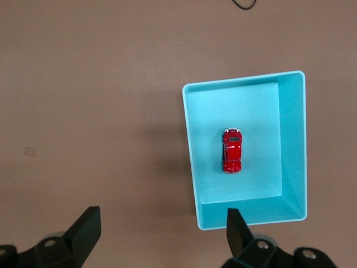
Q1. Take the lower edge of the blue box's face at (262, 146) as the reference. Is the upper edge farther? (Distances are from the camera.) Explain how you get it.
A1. Normal (right, down, forward): [-0.03, 0.17, -0.98]
Result: no

